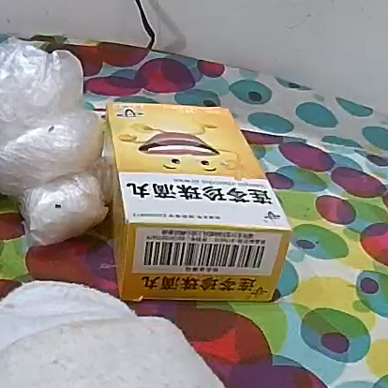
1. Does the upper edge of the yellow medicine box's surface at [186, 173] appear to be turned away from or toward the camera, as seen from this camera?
Away from the camera.
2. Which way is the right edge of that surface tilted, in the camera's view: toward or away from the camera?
Away from the camera.
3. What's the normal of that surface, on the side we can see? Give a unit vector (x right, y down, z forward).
x=0.16, y=-0.84, z=-0.52
